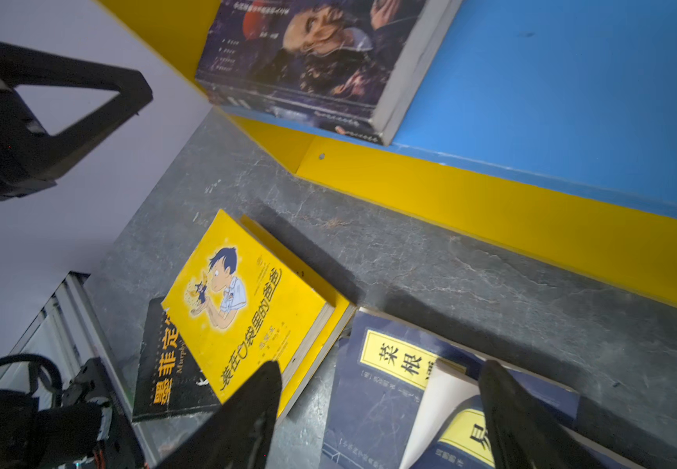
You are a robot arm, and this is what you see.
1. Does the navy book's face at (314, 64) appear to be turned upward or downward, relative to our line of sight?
Up.
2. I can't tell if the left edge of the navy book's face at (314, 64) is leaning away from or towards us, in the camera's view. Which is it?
Away.
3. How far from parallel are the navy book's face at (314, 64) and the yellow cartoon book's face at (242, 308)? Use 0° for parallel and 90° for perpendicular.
2°.
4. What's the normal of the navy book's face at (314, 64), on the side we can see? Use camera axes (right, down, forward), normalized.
(-0.51, -0.25, -0.82)
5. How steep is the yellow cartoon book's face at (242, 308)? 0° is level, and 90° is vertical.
3°.
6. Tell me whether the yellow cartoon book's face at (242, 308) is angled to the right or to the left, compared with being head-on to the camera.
Left.
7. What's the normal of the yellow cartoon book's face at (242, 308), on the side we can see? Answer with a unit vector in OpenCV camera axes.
(-0.50, -0.28, -0.82)
